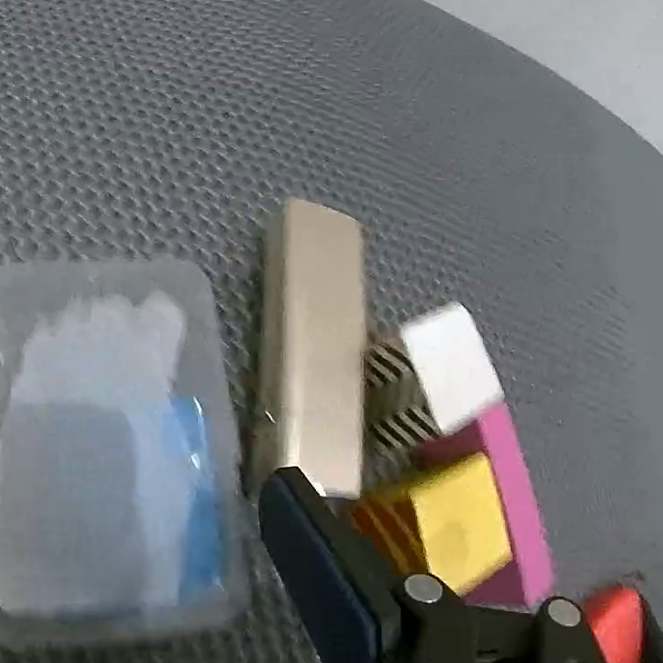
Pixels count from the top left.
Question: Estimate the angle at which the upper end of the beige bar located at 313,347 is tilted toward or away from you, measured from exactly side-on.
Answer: Away by 23°

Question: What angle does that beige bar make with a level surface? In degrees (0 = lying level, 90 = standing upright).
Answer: 0°

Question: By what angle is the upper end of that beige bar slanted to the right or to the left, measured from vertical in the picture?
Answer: Right by 1°

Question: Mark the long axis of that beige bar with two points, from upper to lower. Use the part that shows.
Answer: 310,197 and 304,497

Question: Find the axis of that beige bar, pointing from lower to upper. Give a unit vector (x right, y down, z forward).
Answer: [0.00, -0.92, 0.39]

